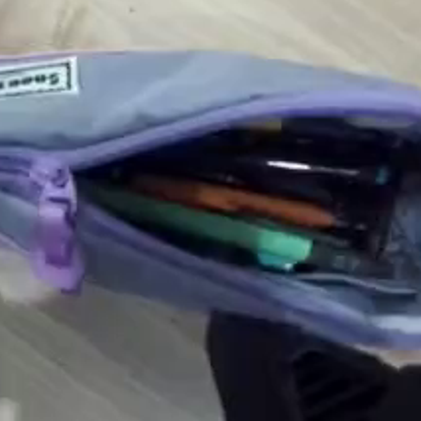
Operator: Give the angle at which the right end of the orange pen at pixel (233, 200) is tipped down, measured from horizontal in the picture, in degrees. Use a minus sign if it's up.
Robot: 10
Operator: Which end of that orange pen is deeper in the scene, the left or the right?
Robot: the right end
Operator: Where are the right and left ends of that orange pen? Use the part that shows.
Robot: (342, 220) and (132, 181)
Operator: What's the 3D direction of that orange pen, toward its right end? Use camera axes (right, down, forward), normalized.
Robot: x=0.95, y=0.19, z=0.25
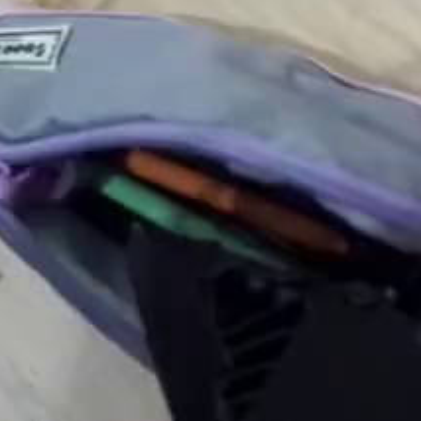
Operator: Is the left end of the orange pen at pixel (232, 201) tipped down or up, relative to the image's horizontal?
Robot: up
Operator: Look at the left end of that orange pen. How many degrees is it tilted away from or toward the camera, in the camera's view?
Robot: 2 degrees toward the camera
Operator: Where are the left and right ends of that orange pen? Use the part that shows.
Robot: (127, 156) and (348, 250)
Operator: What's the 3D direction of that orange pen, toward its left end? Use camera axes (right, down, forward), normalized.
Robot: x=-0.91, y=-0.41, z=-0.02
